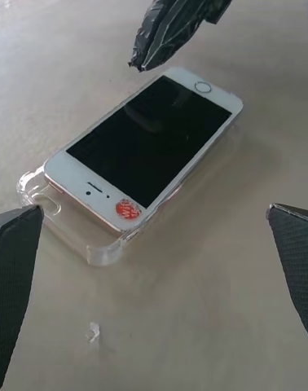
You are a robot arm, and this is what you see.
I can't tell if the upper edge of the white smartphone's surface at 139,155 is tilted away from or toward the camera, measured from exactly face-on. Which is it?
Away from the camera
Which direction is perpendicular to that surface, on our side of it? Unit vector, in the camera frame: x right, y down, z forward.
x=0.18, y=-0.54, z=-0.82
